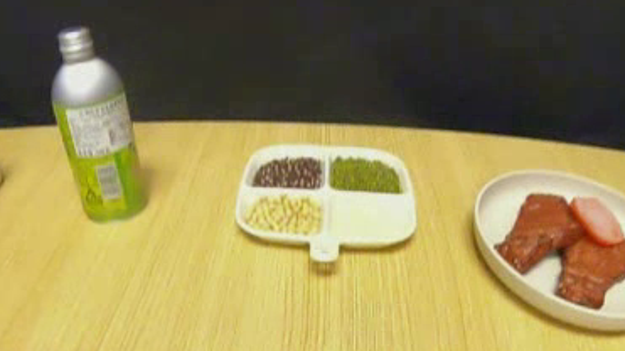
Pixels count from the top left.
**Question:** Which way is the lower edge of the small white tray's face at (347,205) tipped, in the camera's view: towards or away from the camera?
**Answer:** Towards the camera

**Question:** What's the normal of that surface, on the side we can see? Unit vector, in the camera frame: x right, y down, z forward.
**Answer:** x=-0.02, y=-0.84, z=-0.54

